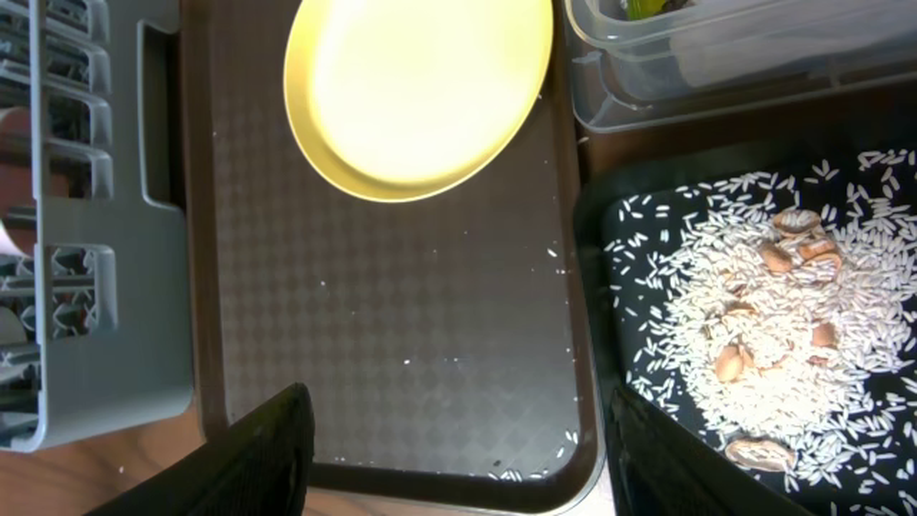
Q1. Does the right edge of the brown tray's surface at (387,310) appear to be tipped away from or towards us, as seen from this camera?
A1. towards

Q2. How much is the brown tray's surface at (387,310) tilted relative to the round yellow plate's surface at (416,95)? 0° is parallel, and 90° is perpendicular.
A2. 0 degrees

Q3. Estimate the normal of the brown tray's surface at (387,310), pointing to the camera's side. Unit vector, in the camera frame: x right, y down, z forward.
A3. x=-0.39, y=-0.02, z=-0.92

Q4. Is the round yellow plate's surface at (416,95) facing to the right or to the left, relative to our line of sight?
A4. left

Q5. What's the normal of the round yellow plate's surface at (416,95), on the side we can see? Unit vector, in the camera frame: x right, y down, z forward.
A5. x=-0.39, y=-0.02, z=-0.92

